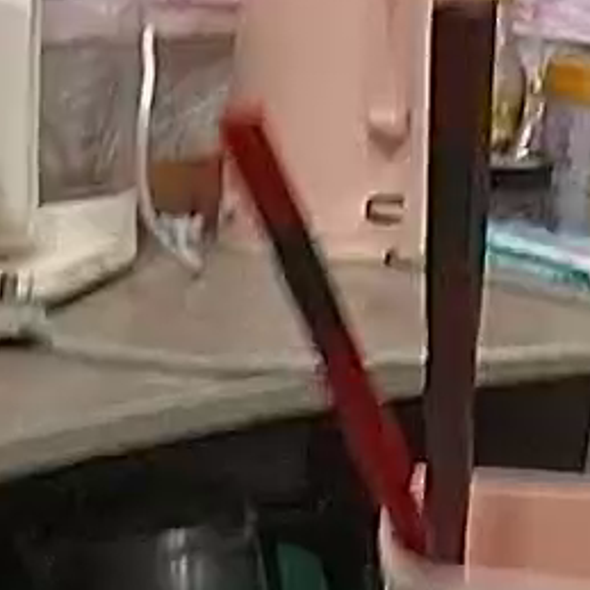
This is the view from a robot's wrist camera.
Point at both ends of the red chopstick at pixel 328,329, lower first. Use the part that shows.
419,557 and 234,107
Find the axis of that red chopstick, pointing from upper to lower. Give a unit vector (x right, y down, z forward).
[0.36, 0.91, 0.23]
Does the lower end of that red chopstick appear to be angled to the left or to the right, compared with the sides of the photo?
Right
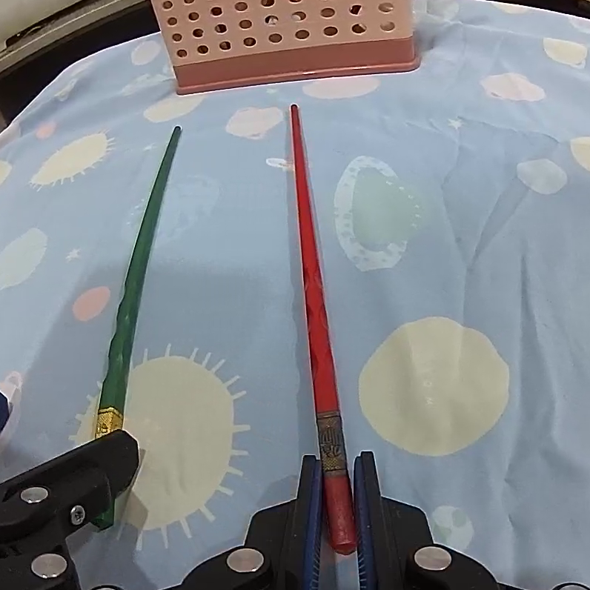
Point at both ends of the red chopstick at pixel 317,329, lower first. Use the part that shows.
345,555 and 293,104
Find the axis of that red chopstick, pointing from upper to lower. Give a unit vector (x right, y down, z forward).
[0.06, 0.74, -0.67]
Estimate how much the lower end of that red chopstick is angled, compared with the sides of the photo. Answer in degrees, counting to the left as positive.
-7
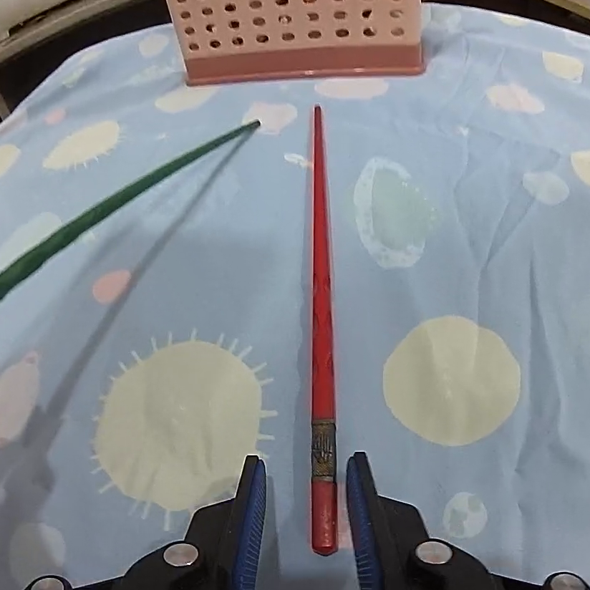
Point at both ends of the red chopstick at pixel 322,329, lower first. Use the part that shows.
324,555 and 317,105
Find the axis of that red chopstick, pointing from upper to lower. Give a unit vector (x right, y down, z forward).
[-0.02, 0.77, -0.64]
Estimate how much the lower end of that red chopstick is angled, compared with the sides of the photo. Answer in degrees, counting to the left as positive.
-1
